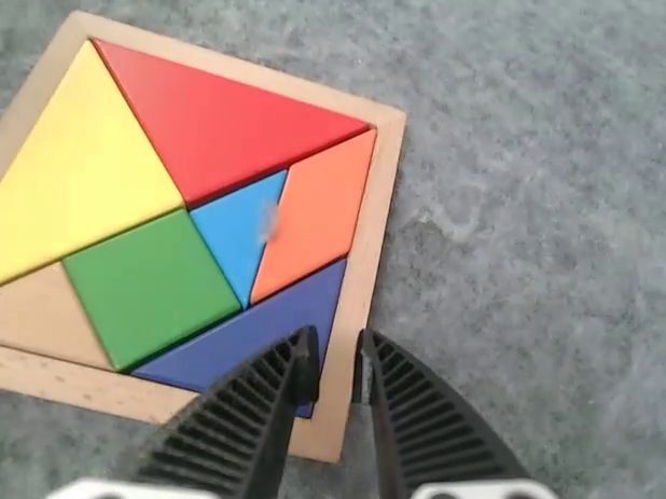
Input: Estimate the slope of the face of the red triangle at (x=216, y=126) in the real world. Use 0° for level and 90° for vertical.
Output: 2 degrees
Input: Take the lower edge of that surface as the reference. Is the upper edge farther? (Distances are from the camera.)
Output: Yes
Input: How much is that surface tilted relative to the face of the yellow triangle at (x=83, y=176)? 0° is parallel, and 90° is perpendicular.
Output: 1 degree
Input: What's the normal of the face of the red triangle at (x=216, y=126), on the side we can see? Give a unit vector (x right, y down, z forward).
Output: x=0.15, y=-0.39, z=-0.91
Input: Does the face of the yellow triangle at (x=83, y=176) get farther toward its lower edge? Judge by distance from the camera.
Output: No
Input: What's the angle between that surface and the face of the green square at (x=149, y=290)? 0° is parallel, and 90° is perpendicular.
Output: 4 degrees
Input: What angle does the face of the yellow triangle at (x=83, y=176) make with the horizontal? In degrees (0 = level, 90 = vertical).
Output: 3 degrees
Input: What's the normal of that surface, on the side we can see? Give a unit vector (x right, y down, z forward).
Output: x=0.13, y=-0.40, z=-0.91
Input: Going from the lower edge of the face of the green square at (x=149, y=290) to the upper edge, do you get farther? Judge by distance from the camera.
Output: Yes
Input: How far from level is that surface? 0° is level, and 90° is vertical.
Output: 1 degree
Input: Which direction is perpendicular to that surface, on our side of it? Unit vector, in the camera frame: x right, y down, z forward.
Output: x=0.16, y=-0.35, z=-0.92
